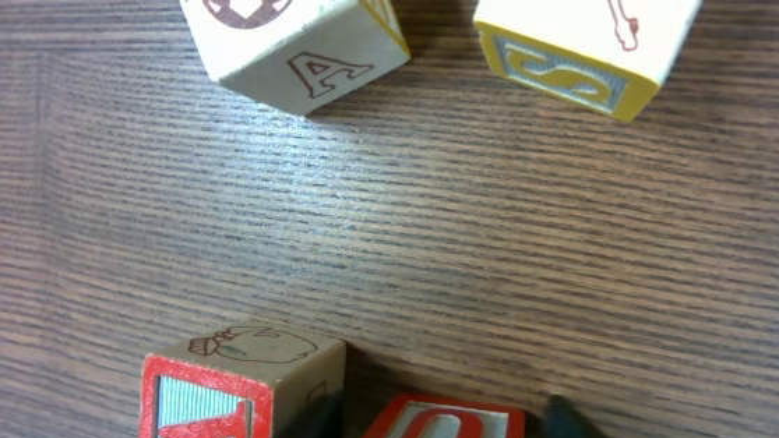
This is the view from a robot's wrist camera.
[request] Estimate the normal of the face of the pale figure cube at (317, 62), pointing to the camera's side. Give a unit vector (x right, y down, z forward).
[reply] [0.33, 0.93, -0.14]
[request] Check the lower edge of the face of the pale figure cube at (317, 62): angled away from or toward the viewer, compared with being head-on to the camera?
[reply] Away from the viewer.
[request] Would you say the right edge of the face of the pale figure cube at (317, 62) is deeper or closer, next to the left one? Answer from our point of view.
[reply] Deeper.
